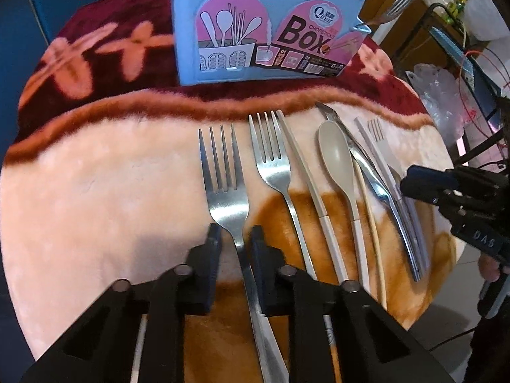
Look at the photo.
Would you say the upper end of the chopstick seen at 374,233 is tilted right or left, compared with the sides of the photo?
left
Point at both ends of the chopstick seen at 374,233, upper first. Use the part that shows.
353,158 and 383,310
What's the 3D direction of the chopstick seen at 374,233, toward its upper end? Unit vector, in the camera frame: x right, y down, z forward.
(-0.18, -0.95, 0.26)
